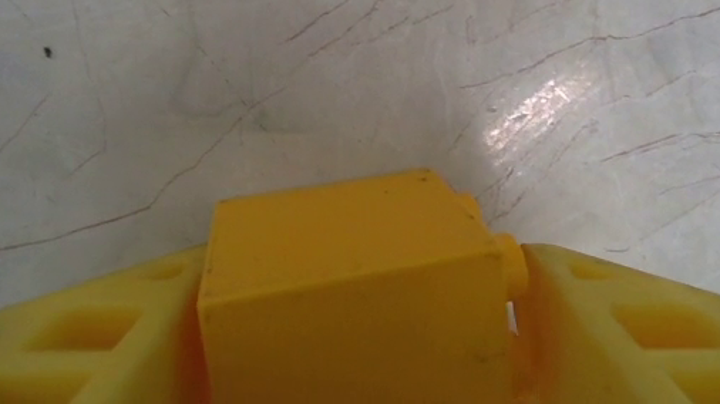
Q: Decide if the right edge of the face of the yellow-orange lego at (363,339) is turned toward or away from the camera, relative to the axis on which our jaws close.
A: away
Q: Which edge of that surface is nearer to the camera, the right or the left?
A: left
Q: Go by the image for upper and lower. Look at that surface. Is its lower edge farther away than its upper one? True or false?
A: true
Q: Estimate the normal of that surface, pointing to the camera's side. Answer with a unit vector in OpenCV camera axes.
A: [0.12, 0.32, -0.94]
